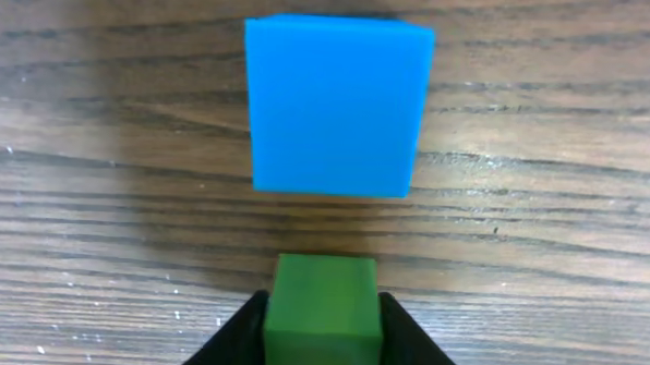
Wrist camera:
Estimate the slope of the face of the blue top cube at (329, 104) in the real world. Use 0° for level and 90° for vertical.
1 degree.
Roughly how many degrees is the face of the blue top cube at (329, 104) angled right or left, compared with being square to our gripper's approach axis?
Left by 2 degrees.
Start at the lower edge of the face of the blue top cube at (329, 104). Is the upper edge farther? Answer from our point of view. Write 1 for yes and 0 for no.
0
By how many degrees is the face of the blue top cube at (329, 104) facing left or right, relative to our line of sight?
Left by 2 degrees.
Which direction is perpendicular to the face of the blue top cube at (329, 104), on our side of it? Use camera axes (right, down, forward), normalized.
x=-0.04, y=0.42, z=-0.91
